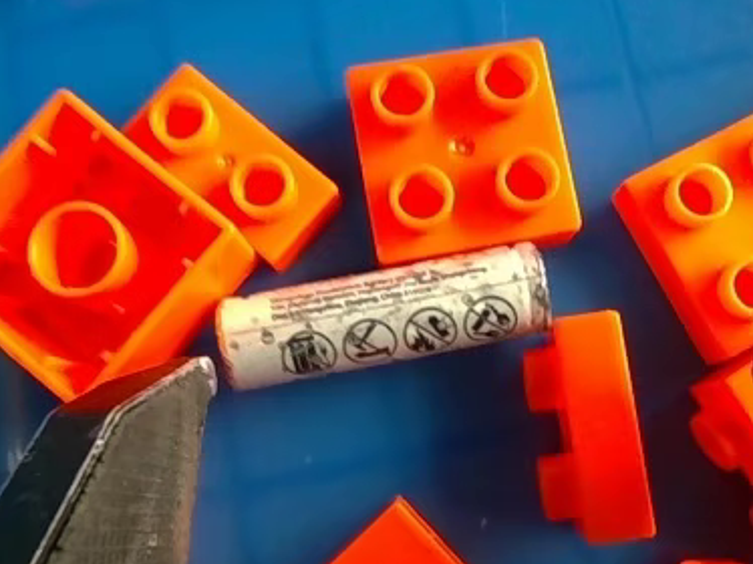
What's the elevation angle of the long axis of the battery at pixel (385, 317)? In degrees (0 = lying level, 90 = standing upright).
0°

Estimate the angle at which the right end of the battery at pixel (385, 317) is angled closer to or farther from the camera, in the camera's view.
0°

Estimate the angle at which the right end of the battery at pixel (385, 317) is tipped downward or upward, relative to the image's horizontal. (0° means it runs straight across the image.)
12° up

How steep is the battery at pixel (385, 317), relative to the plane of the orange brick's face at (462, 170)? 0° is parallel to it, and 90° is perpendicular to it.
2°

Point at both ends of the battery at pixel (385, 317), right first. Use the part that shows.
(547, 282) and (221, 352)

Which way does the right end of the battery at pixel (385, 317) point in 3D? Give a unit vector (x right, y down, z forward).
[0.98, -0.21, 0.00]

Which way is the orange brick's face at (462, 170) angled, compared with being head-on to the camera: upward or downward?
up

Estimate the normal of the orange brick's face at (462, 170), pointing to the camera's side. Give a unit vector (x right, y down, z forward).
[-0.07, -0.17, -0.98]

